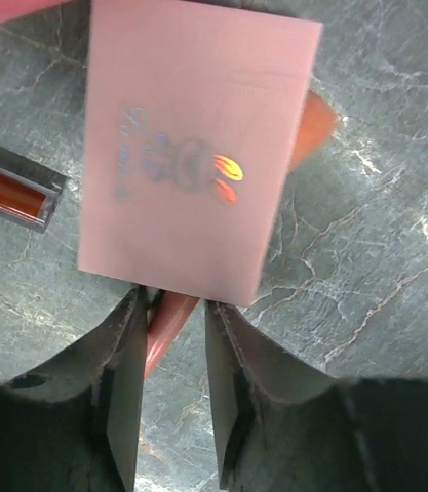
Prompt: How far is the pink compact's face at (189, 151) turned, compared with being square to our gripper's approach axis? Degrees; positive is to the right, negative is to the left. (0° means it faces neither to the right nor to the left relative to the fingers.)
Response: -7

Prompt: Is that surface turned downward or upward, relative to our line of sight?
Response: down

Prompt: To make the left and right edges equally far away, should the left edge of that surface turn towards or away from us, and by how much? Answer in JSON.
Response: {"turn": "towards", "degrees": 6}

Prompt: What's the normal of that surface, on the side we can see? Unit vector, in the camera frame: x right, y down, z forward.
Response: x=-0.05, y=0.41, z=-0.91

